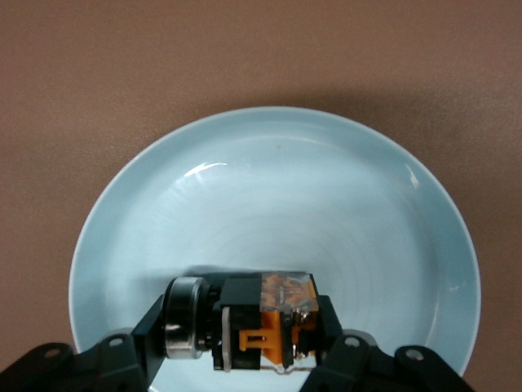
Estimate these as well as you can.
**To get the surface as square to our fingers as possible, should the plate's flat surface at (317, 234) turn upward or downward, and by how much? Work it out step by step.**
Normal (right, down, forward): x=-0.03, y=0.20, z=-0.98
Fingers: x=0.01, y=-0.08, z=1.00
Result: turn it 7 deg up

